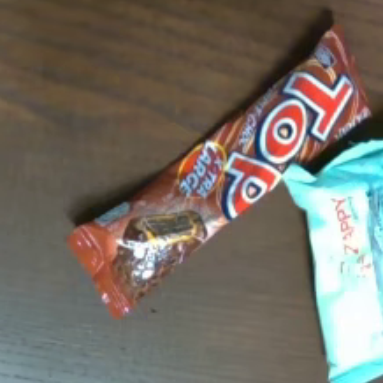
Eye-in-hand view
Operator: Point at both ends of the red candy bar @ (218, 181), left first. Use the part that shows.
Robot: (89, 286) and (365, 62)
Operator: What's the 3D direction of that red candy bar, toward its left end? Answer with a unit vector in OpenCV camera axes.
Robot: [-0.77, 0.62, -0.15]
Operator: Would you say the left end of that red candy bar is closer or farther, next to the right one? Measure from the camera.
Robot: Closer.
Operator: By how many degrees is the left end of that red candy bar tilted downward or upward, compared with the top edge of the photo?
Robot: 39 deg down.
